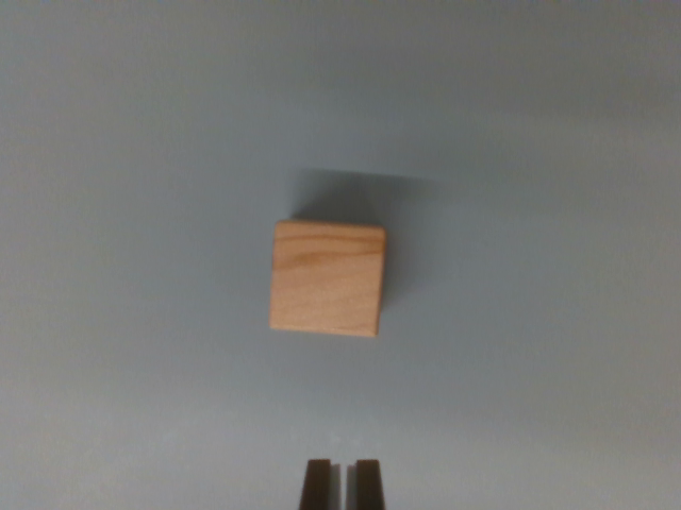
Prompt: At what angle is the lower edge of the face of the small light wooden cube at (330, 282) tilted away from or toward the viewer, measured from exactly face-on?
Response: away by 7 degrees

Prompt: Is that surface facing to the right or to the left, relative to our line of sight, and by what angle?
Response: left by 5 degrees

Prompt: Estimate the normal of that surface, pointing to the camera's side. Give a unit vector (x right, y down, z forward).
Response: x=-0.07, y=0.08, z=-0.99

